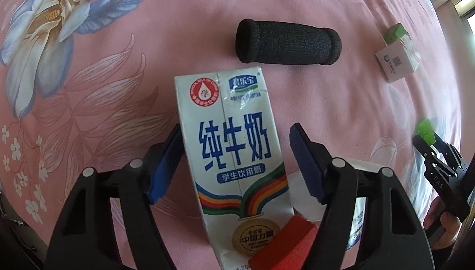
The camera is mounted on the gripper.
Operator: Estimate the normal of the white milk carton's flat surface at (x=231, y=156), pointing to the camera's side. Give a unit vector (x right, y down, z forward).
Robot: (0.19, 0.00, -0.98)
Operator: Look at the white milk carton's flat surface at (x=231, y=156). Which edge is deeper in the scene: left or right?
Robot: The right edge
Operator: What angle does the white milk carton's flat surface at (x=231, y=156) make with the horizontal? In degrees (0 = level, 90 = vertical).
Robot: 1°
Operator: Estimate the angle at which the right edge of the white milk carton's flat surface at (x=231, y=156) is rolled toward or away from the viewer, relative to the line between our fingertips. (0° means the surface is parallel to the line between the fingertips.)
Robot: 11° away from the viewer
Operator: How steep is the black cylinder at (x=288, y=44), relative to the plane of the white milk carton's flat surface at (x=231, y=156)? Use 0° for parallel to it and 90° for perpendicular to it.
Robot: 2°
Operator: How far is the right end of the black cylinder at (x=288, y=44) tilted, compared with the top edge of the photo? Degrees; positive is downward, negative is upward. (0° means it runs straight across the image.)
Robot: 6
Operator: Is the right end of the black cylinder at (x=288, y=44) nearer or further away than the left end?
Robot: Further away
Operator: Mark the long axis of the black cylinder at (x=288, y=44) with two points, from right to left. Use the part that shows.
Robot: (x=341, y=50) and (x=235, y=40)
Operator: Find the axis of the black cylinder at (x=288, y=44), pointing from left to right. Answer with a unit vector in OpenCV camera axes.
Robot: (0.97, -0.07, 0.23)
